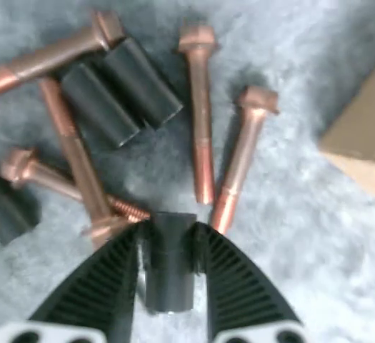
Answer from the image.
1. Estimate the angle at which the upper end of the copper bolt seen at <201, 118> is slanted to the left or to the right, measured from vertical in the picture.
3 degrees left
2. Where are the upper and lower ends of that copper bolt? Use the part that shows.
<197, 25> and <205, 203>
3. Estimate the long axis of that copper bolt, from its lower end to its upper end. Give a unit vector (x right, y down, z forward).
(-0.06, -0.96, -0.26)
